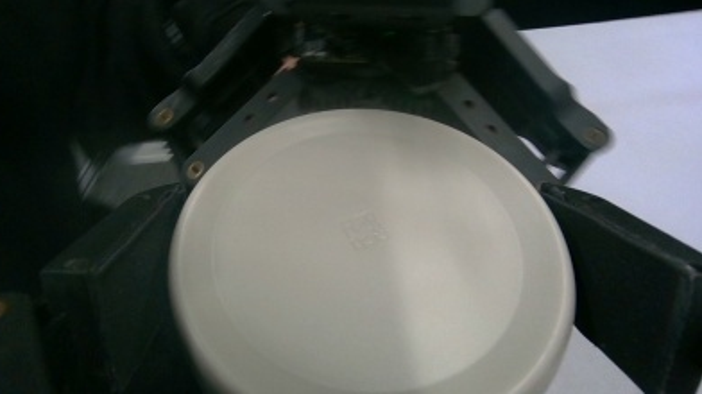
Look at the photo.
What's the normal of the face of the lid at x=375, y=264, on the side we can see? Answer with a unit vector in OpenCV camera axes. (0.06, -0.56, -0.82)
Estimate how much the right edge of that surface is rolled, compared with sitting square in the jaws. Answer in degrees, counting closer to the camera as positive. 0
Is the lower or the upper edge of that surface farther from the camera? The upper edge.
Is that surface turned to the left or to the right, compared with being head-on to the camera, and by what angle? 7 degrees to the right.
